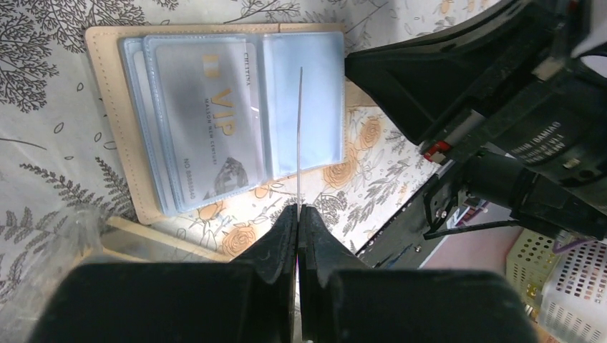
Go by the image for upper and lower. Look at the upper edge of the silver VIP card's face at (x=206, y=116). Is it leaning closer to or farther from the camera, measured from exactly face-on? Closer.
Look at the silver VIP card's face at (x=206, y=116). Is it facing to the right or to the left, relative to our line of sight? Right.
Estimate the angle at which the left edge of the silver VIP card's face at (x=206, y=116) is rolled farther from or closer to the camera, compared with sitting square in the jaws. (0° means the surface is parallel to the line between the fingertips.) Closer by 37 deg.
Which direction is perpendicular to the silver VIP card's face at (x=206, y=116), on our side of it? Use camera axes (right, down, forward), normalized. x=0.60, y=0.30, z=-0.74
